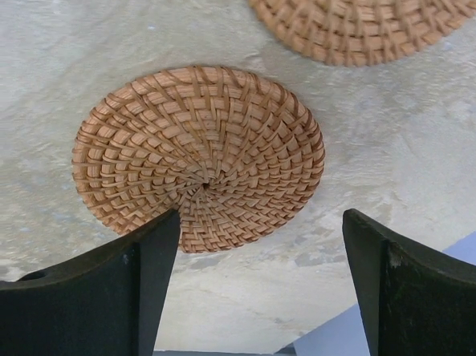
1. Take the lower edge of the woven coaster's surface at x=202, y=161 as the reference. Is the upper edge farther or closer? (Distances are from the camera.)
Closer
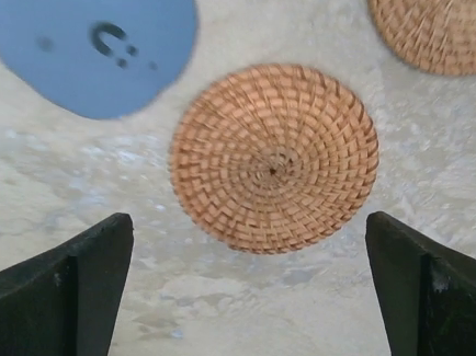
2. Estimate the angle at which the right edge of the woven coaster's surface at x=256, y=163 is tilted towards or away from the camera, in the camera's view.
Away from the camera by 3 degrees
